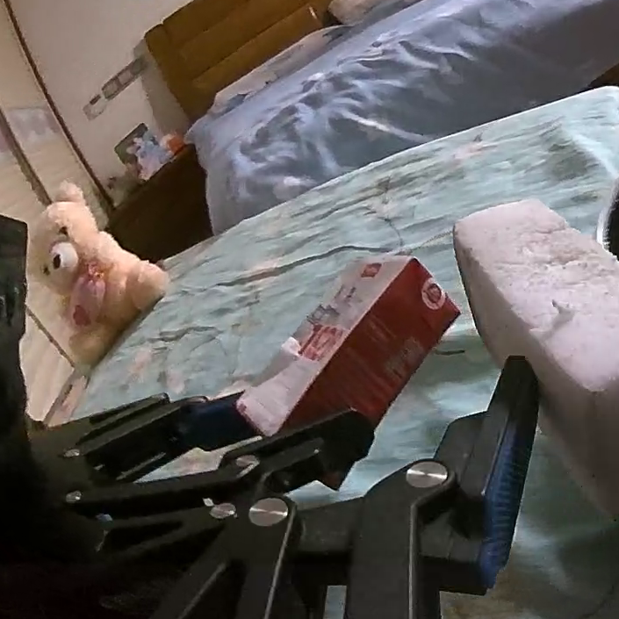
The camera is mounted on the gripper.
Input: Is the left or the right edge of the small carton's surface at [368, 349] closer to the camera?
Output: Left.
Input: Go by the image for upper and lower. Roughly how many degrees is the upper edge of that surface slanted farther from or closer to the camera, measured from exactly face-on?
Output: 4 deg closer.
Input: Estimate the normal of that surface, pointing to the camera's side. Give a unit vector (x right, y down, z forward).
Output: [0.20, 0.01, -0.98]
